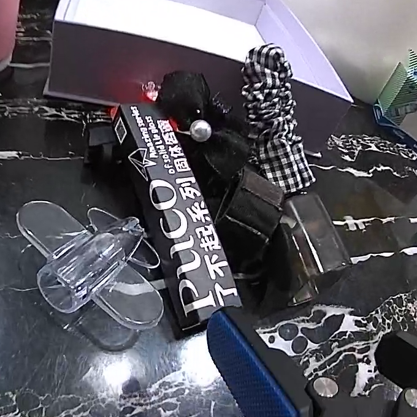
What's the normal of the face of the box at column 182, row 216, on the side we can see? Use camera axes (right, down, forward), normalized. [0.44, -0.42, -0.79]
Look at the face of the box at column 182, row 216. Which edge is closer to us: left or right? left
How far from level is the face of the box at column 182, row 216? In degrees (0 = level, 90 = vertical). 10 degrees
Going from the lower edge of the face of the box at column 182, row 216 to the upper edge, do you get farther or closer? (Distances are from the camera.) farther
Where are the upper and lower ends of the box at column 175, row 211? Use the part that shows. column 131, row 101 and column 212, row 323
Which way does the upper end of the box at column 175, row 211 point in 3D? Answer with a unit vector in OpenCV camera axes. [-0.37, -0.89, 0.28]
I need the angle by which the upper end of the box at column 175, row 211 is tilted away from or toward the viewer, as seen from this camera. away by 19 degrees
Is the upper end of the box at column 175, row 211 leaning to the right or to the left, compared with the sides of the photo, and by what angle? left by 20 degrees
